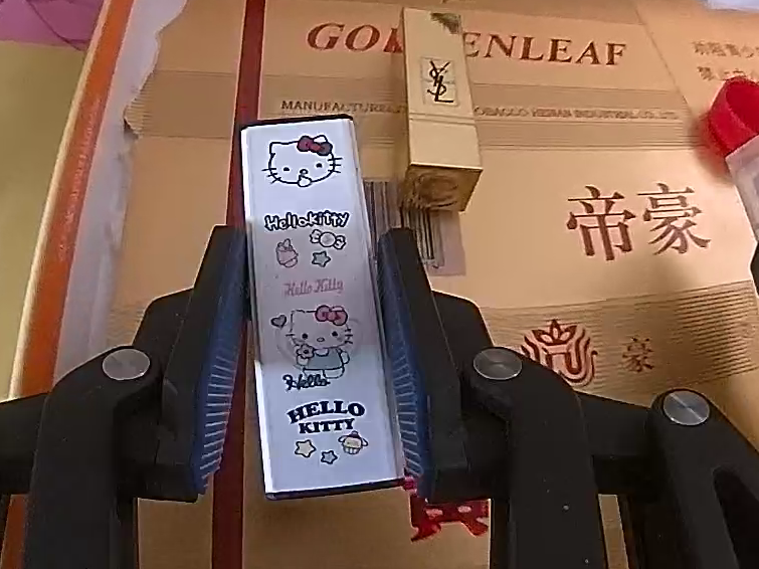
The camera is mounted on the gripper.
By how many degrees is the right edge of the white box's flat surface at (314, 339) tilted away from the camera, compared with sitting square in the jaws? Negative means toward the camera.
2
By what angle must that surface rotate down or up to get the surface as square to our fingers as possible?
turn it 45 degrees down
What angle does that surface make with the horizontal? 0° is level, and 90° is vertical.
11 degrees
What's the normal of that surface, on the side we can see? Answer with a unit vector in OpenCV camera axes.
[0.13, -0.20, -0.97]
